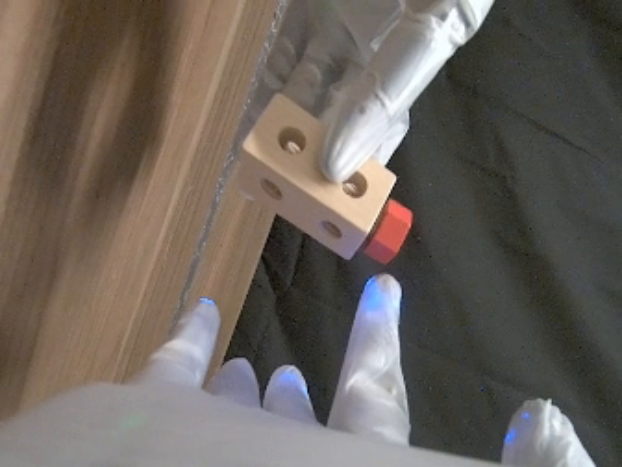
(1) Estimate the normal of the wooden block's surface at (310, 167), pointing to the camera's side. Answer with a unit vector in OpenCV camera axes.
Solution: (0.17, -0.37, -0.91)
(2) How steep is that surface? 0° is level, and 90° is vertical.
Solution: 81 deg
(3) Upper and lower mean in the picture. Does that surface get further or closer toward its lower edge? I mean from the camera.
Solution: closer
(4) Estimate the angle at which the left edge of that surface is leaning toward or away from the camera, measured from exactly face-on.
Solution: toward by 11 deg
